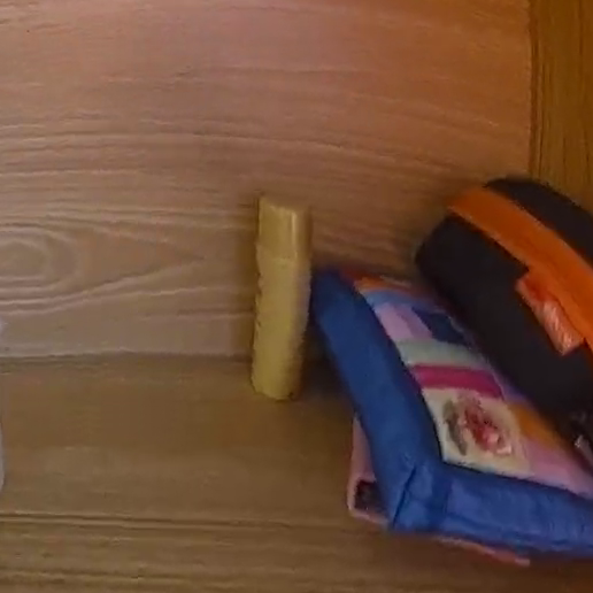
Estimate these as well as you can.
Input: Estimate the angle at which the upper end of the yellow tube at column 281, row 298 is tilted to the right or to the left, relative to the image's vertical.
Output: 3 deg to the right.
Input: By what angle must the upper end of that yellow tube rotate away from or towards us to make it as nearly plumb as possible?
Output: 0 deg.
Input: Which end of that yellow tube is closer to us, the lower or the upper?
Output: The upper end.
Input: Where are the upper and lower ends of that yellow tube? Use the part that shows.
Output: column 284, row 197 and column 274, row 400
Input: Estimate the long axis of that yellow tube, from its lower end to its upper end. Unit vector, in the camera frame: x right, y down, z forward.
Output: (0.09, -0.95, -0.30)
